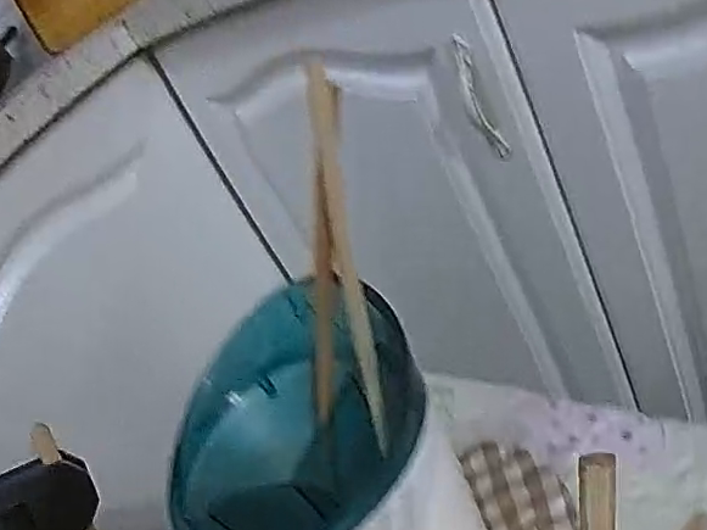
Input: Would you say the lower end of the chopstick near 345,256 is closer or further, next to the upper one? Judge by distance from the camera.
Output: further
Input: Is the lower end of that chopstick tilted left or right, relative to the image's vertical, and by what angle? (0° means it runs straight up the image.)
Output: right by 11°
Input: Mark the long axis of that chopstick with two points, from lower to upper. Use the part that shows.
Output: 387,452 and 313,60
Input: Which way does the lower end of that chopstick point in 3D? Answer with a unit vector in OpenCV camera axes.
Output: (0.20, 0.96, 0.19)
